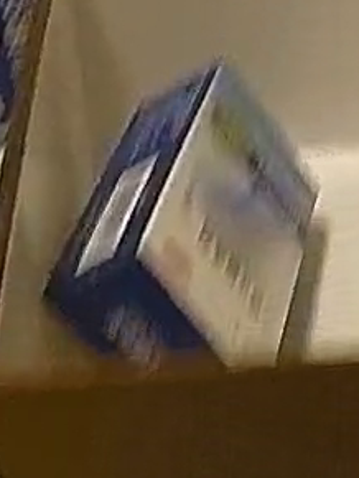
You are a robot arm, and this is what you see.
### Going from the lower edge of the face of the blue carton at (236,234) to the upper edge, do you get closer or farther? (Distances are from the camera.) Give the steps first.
Normal (right, down, forward): (0.77, -0.39, -0.50)
Result: farther

